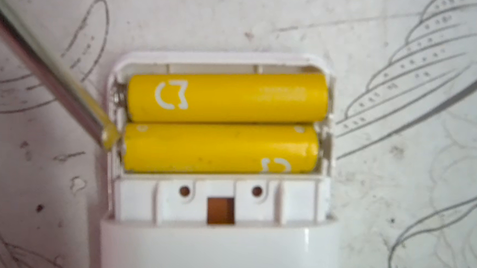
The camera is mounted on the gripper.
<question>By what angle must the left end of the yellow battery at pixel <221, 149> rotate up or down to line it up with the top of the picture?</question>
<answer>turn it up by 1°</answer>
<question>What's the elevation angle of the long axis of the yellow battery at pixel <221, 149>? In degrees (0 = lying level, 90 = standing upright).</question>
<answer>0°</answer>
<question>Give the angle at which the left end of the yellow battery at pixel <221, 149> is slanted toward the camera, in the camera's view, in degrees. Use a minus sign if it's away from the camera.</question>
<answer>3</answer>
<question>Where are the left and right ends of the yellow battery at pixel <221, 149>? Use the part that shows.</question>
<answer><123, 150> and <318, 148></answer>
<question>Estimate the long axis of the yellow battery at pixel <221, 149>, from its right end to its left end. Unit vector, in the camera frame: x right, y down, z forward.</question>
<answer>x=-1.00, y=0.01, z=-0.09</answer>
